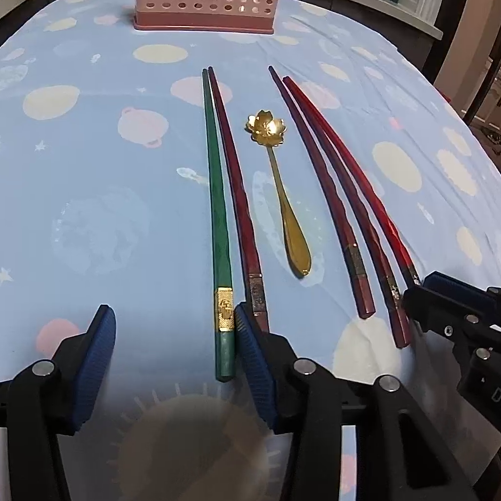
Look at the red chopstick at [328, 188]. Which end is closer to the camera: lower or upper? Lower
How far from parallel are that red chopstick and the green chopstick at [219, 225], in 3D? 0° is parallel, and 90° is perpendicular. 2°
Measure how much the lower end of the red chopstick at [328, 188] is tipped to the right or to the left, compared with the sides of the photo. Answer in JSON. {"direction": "right", "degrees": 22}
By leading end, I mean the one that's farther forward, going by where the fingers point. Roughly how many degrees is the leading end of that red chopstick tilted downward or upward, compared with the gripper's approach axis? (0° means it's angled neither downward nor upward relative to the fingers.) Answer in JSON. {"direction": "up", "degrees": 42}
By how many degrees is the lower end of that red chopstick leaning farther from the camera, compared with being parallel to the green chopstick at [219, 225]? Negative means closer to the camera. 1
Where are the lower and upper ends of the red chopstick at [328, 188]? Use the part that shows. [368, 317] and [269, 67]
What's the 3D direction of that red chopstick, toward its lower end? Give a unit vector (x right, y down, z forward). x=0.14, y=0.87, z=-0.47
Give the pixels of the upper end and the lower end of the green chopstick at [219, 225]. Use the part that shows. [204, 69] and [225, 381]
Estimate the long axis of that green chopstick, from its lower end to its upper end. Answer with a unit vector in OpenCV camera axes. x=-0.10, y=-0.87, z=0.48
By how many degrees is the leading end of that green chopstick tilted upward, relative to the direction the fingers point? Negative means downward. 42
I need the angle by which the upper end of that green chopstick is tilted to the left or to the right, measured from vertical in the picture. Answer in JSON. {"direction": "left", "degrees": 4}
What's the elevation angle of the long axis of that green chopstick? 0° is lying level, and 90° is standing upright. 1°
